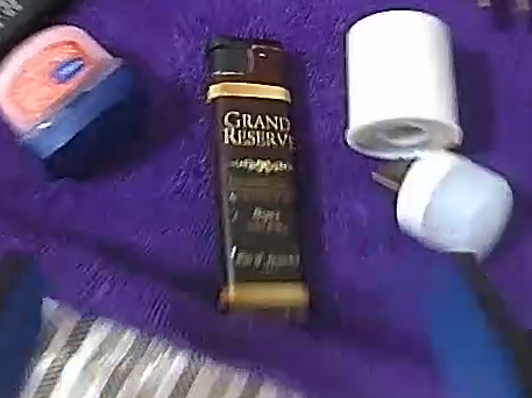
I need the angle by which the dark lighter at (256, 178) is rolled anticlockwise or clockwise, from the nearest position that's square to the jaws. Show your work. Ends: upper (244, 35); lower (267, 320)
Axis, lower to upper (right, down, forward): [-0.08, -0.95, 0.31]
Fingers: [-0.03, -0.41, 0.91]
Result: 6 deg anticlockwise
